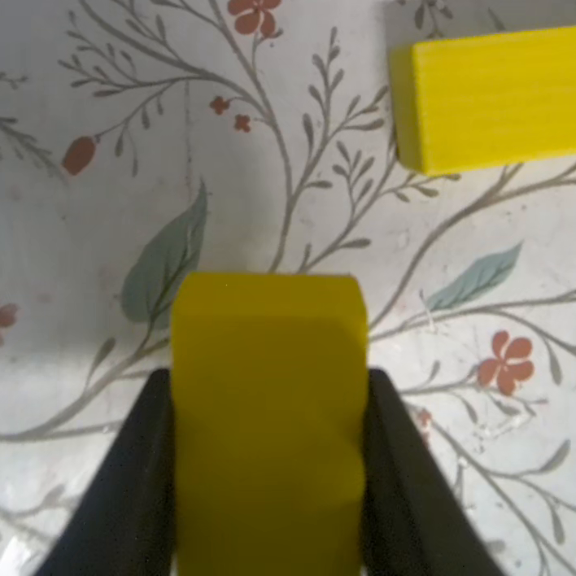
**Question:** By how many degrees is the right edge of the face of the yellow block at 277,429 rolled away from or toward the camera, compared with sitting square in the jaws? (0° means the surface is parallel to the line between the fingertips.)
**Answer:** Toward by 4°.

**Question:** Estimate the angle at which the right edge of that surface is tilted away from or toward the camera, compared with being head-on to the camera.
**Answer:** Toward by 3°.

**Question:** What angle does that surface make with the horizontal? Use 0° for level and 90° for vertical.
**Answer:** 15°.

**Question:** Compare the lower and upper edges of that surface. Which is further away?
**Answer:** Lower.

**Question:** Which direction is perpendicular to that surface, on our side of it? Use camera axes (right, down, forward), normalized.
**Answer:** (-0.03, 0.26, -0.97)

